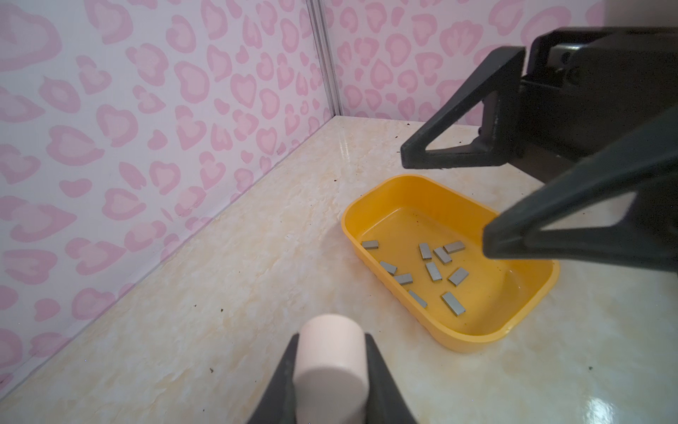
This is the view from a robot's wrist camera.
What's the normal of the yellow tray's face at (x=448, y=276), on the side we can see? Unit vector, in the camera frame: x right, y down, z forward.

(-0.22, -0.71, -0.67)

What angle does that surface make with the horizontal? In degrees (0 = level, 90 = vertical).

1 degree.

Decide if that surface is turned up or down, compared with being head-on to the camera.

Up.

